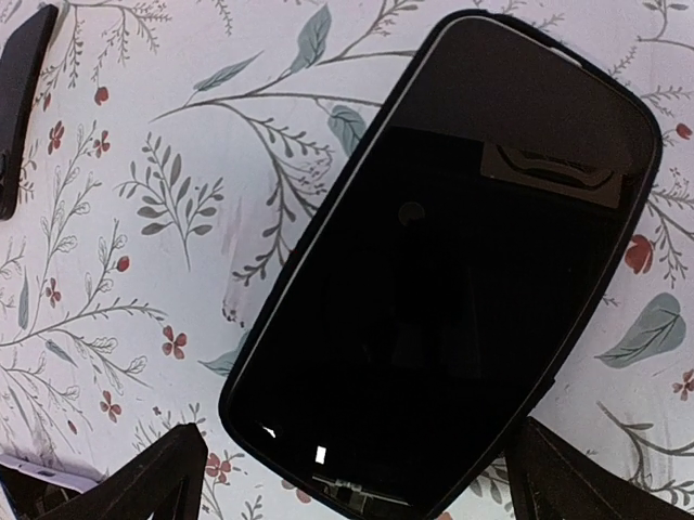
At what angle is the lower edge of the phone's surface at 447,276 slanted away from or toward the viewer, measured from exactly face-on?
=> 4 degrees away.
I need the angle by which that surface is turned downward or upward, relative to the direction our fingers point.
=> 25 degrees up.
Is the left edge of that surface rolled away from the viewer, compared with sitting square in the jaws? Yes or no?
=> Yes.
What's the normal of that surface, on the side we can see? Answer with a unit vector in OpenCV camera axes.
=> [-0.22, 0.02, -0.97]
